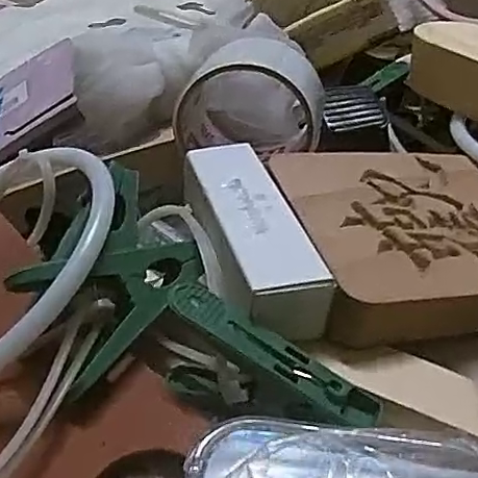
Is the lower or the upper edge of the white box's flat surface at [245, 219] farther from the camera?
upper
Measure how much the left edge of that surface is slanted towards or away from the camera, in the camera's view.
towards by 3 degrees
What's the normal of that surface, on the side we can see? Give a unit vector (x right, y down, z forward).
x=0.02, y=-0.80, z=-0.60
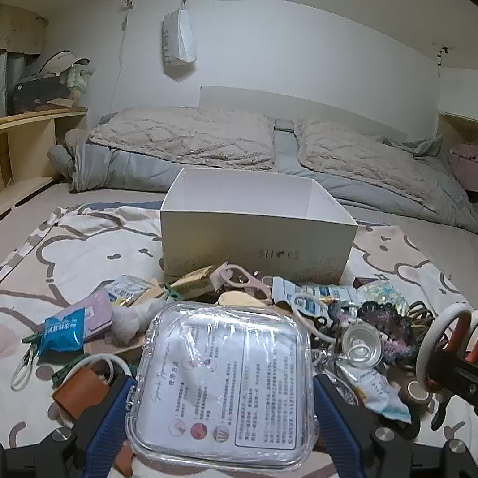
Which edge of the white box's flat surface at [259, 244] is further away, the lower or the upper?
lower
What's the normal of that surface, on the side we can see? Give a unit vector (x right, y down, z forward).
x=0.06, y=0.48, z=-0.88
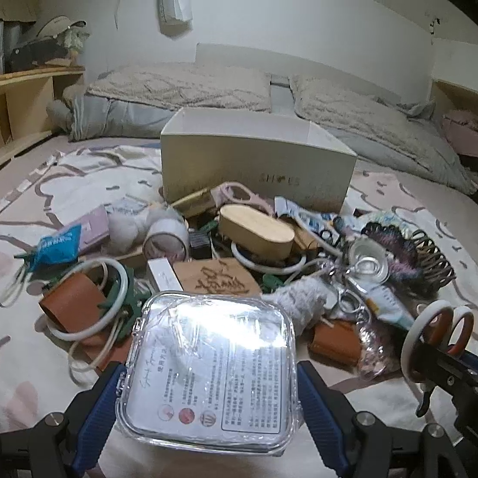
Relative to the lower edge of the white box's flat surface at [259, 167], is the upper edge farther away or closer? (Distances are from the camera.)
closer
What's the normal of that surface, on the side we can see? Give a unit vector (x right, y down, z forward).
x=0.06, y=0.60, z=-0.80
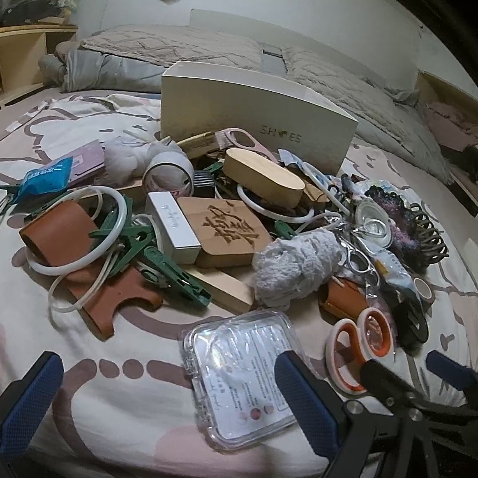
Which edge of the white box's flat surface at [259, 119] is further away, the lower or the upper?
lower
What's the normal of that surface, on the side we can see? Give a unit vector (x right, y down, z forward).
x=0.05, y=0.72, z=-0.69
